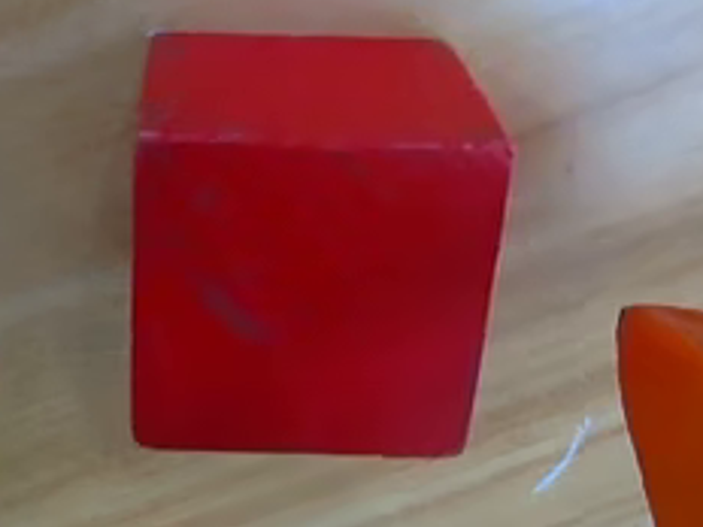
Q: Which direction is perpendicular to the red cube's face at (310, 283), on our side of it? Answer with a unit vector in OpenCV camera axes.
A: (0.10, 0.46, -0.88)
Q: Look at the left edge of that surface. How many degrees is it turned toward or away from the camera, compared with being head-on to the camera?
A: 5 degrees toward
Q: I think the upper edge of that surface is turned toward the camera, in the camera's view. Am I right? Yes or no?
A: Yes
